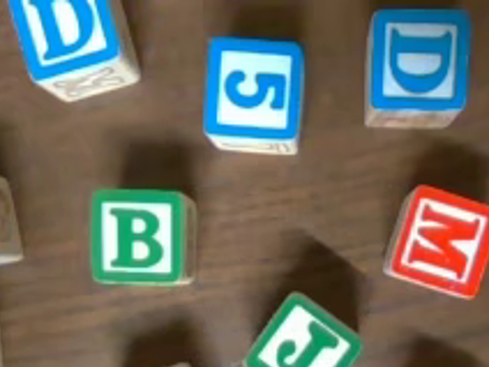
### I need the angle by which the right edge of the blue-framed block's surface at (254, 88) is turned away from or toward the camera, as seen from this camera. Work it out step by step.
Normal (right, down, forward): [-0.11, -0.10, -0.99]
Result: toward the camera by 5 degrees

